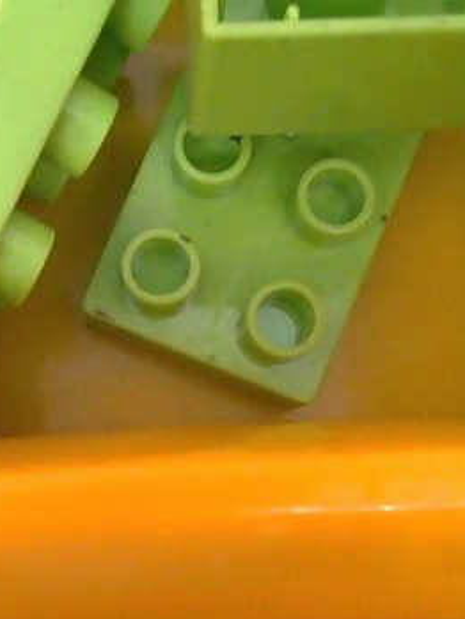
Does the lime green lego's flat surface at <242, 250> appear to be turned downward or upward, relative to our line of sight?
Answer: Upward.
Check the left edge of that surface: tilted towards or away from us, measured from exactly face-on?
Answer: Towards us.
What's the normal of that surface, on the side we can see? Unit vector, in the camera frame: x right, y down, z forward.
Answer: (0.16, -0.20, -0.97)
